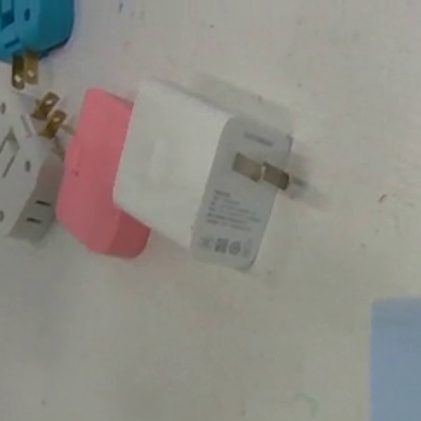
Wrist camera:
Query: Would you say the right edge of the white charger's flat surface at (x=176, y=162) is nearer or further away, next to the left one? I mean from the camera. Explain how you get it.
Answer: Normal (right, down, forward): (-0.78, -0.17, -0.61)
Result: Nearer.
